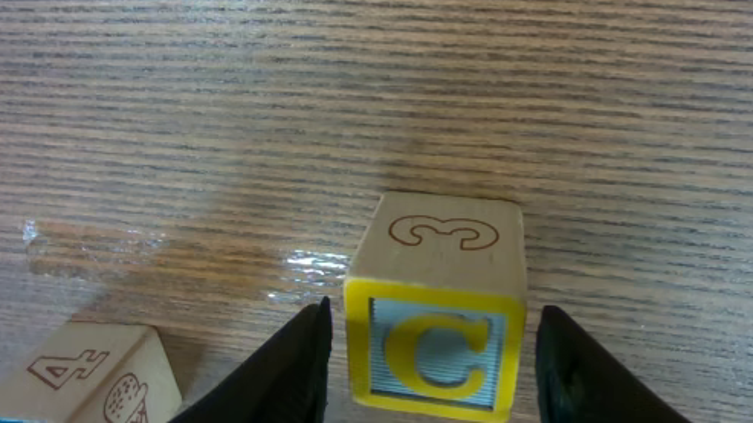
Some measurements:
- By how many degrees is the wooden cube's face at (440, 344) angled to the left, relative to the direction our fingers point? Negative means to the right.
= 7
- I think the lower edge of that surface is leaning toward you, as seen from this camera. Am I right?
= No.
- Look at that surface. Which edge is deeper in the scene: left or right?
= The left edge.
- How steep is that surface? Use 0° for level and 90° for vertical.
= 2 degrees.
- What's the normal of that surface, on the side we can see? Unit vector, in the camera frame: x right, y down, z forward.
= x=-0.24, y=0.47, z=-0.85
